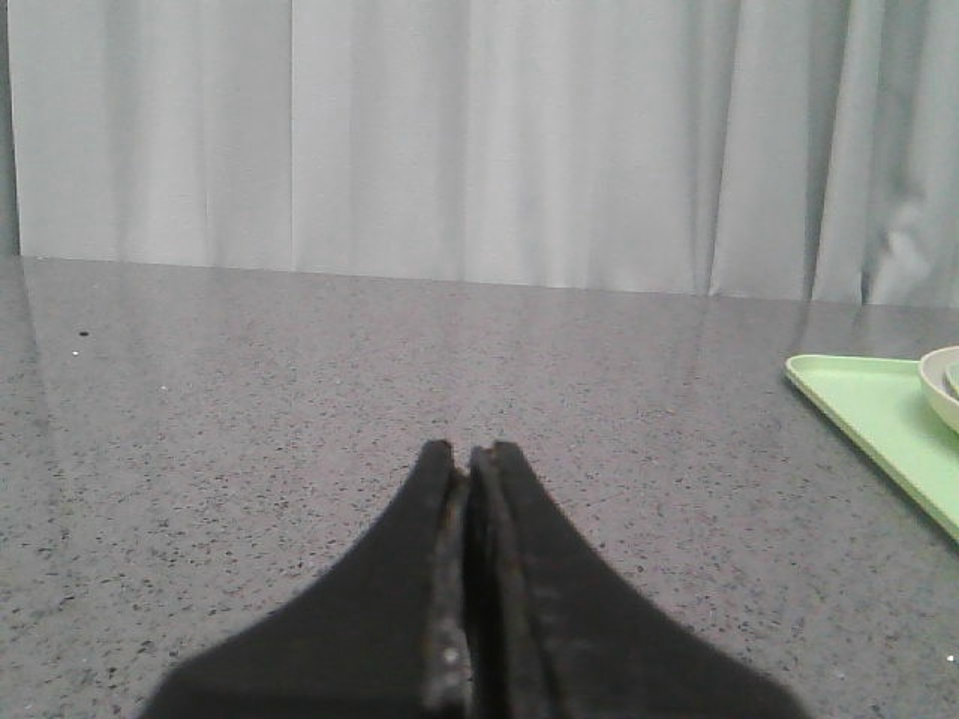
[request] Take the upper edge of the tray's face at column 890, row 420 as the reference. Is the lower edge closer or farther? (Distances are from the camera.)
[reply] closer
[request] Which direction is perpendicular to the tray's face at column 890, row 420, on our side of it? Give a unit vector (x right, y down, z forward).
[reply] x=0.04, y=-0.95, z=-0.32
